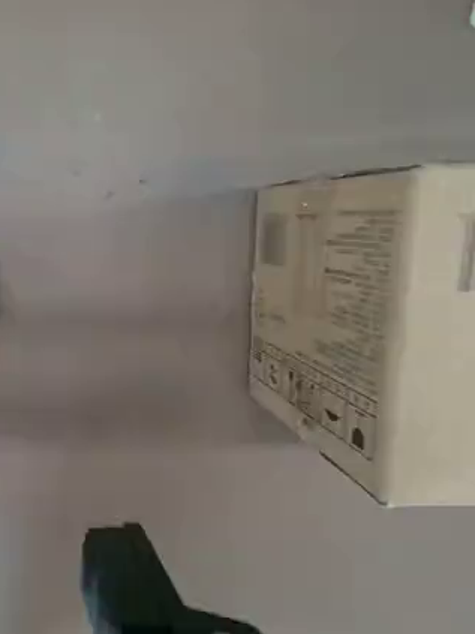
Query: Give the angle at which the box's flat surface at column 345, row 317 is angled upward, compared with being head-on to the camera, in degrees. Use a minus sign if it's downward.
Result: -4
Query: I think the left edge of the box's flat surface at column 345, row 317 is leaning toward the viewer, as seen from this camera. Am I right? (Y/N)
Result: N
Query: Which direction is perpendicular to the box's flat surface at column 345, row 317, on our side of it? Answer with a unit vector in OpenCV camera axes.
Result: [-0.94, 0.03, -0.33]
